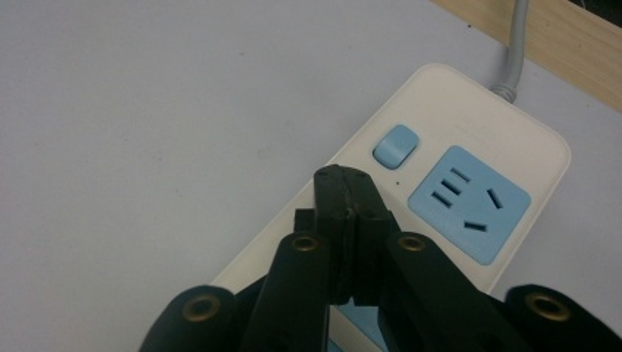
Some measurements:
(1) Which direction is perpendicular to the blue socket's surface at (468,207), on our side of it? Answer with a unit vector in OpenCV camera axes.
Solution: [0.01, -0.39, -0.92]
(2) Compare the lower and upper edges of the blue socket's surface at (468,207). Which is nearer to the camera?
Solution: The lower edge.
